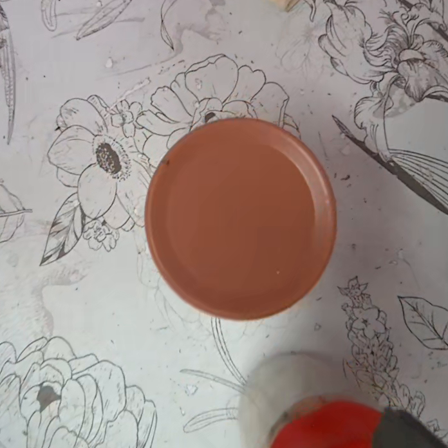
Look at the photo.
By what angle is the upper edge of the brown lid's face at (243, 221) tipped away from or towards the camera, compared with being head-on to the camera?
5° away.
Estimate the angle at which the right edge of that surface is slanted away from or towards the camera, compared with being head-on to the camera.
5° away.
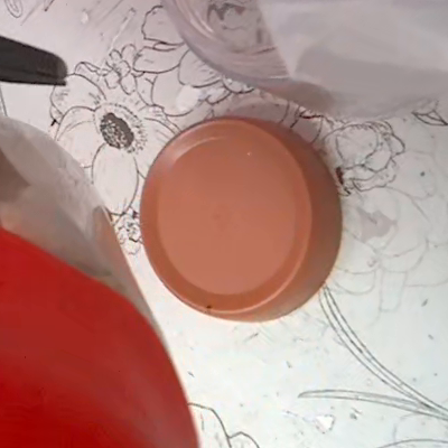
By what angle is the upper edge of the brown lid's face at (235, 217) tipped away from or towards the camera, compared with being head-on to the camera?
4° away.
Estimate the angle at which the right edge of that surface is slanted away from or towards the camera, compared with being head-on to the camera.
26° towards.
